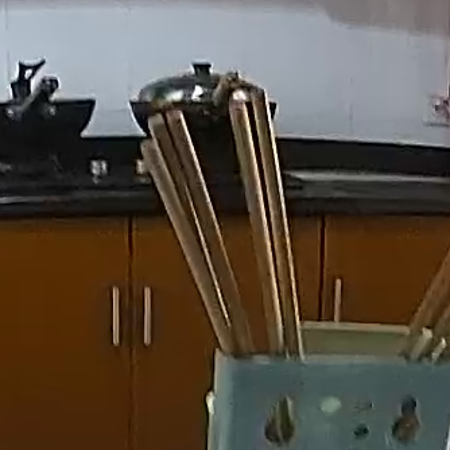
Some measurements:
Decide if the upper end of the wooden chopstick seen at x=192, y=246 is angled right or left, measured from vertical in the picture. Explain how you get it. Ends: upper x=147, y=137; lower x=234, y=356
Result: Left.
